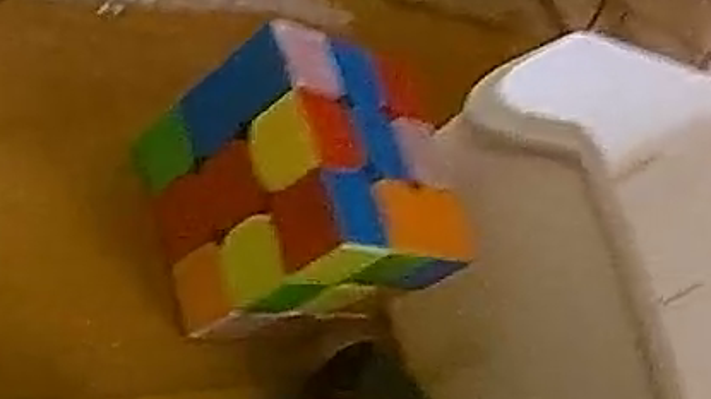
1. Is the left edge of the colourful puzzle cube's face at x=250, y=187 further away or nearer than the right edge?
further away
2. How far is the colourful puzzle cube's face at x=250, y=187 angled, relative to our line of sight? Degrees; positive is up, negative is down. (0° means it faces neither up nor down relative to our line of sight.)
6
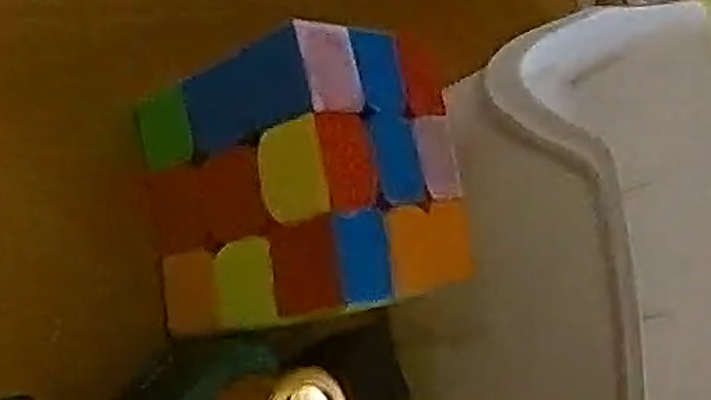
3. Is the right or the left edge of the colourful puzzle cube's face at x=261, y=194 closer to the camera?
right
